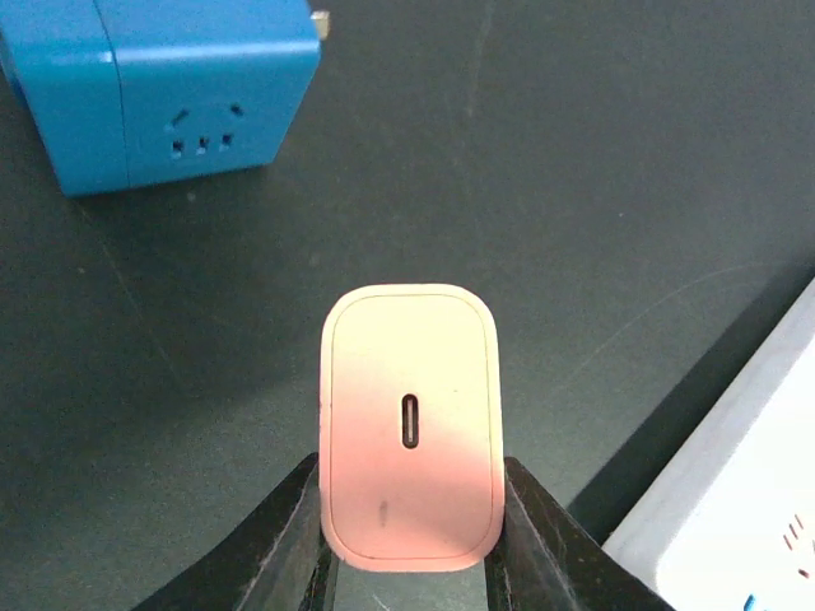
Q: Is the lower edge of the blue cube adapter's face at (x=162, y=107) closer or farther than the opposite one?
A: farther
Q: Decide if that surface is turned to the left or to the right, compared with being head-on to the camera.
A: to the right
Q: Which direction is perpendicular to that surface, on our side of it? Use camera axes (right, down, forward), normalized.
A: x=0.37, y=0.93, z=-0.05
